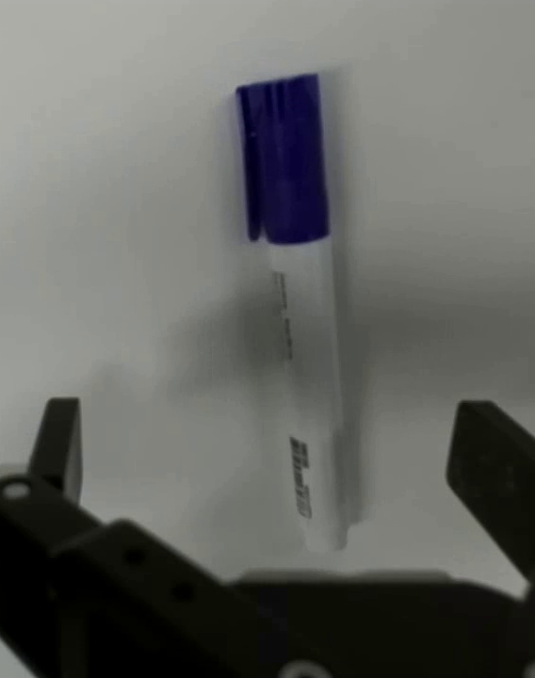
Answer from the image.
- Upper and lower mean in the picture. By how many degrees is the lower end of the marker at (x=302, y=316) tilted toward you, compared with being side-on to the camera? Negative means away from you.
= -26
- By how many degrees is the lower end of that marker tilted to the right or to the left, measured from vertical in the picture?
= 5° to the right
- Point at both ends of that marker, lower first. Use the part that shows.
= (x=325, y=551) and (x=280, y=78)
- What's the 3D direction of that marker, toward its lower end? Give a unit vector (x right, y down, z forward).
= x=0.11, y=0.90, z=0.42
